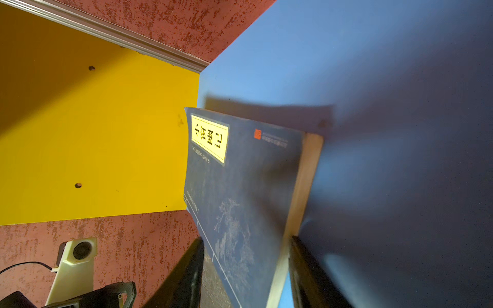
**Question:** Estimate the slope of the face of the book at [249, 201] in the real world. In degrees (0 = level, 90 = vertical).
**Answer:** 1 deg

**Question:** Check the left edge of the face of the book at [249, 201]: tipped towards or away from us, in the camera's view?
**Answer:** away from us

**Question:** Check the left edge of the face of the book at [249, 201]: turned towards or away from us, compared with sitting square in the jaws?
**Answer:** away from us

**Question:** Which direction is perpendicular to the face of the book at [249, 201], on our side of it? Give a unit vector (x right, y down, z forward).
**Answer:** x=-0.82, y=-0.05, z=-0.56

